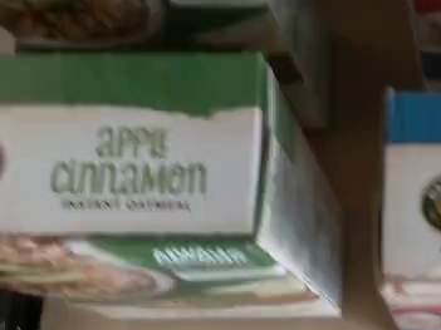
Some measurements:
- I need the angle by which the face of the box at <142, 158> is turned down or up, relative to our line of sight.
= 20° up
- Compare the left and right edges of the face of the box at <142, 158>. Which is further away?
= the left edge
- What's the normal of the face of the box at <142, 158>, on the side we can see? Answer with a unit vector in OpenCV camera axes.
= (-0.26, -0.31, -0.92)
